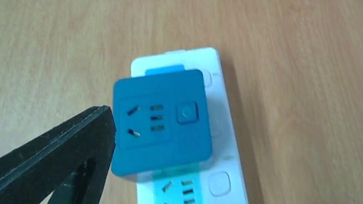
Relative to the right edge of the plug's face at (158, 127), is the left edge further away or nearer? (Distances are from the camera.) Further away.
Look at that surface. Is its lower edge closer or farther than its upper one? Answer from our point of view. Closer.
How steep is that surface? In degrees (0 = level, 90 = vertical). 2 degrees.
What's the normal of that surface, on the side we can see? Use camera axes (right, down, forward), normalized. [-0.08, -0.28, -0.96]
